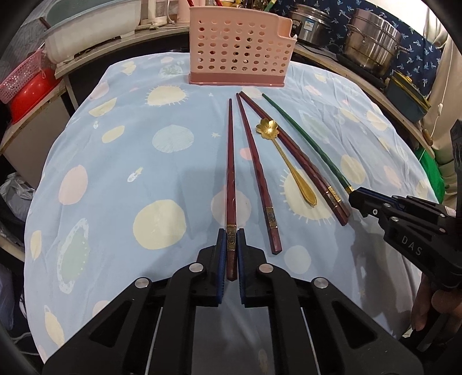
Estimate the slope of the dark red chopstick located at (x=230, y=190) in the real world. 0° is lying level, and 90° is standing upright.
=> 4°
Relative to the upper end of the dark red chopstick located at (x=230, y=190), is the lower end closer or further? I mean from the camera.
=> closer
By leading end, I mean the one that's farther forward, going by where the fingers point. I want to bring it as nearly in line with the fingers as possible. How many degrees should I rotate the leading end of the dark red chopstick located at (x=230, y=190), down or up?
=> turn it 39° down
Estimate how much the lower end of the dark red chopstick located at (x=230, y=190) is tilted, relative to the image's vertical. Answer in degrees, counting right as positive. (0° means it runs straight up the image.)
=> 1
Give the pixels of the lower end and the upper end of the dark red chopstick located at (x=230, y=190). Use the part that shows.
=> (x=232, y=281) and (x=229, y=98)
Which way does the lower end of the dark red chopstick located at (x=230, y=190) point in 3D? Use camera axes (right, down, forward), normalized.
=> (0.01, 0.81, -0.58)
